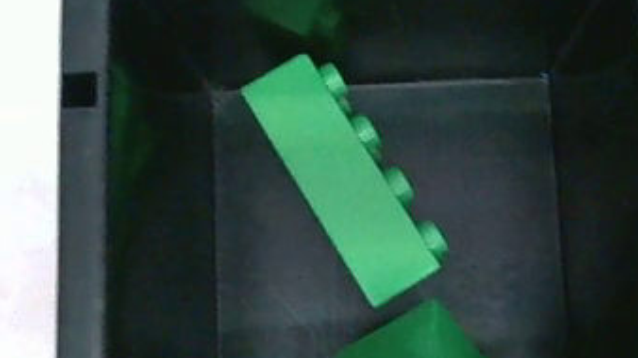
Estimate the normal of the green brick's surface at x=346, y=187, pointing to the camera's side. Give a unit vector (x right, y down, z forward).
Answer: [-0.11, -0.17, -0.98]
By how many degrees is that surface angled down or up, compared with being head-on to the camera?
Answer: Up by 9°
